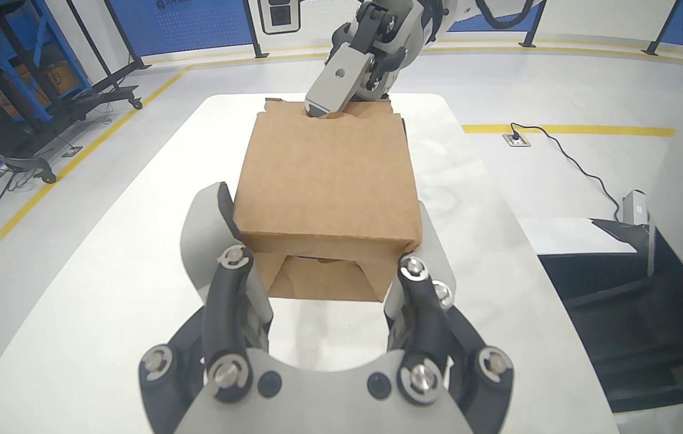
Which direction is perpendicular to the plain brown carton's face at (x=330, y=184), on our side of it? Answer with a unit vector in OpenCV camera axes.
(0.05, -0.50, -0.86)
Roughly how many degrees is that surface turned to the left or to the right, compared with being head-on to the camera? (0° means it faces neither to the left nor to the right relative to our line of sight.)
1° right
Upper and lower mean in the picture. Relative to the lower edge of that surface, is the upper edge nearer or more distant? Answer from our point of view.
more distant
